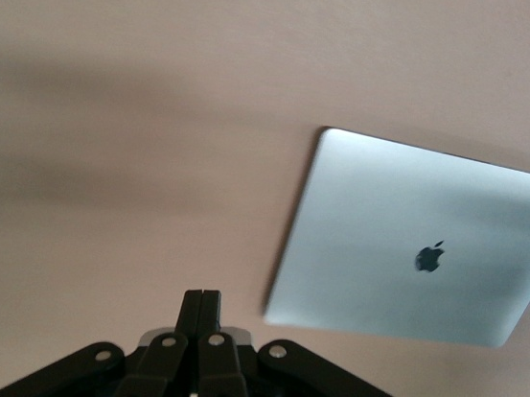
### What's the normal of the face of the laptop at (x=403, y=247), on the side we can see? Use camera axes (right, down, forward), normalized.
[0.22, 0.39, -0.89]

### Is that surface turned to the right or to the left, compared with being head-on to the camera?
right

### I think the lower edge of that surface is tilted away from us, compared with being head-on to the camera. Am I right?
yes

